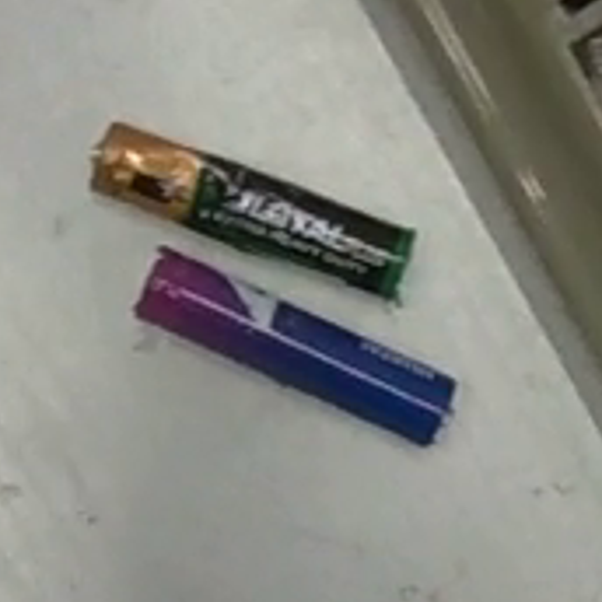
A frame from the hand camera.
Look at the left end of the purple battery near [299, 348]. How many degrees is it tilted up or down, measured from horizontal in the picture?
24° up
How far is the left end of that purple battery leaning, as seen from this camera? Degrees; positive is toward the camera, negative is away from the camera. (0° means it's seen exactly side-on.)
2
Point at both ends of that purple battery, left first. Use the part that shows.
[147, 279] and [448, 416]
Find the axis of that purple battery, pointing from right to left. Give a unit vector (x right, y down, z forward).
[-0.91, -0.41, -0.02]
